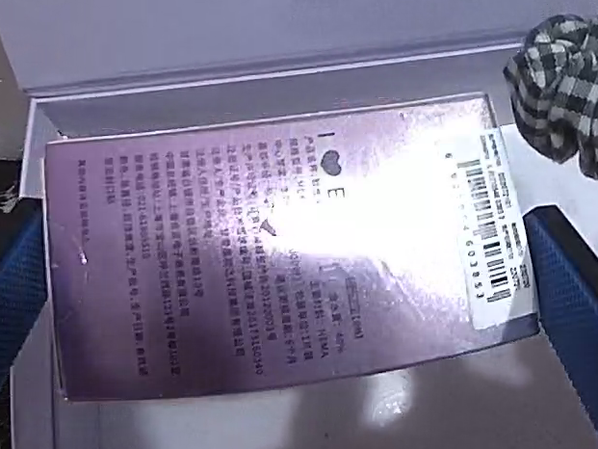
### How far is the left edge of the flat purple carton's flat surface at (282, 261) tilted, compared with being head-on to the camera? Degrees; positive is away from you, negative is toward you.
-2

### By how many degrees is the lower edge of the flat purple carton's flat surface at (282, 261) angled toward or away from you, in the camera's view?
4 degrees toward

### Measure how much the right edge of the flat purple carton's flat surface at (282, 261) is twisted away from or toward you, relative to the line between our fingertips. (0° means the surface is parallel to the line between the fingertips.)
1 degree away

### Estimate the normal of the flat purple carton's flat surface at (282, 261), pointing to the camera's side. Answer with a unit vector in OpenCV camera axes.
[0.06, -0.13, -0.99]

